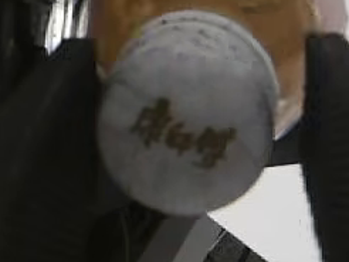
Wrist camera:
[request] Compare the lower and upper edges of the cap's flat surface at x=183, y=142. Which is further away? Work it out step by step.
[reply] Normal (right, down, forward): (-0.10, 0.42, -0.90)
Result: lower
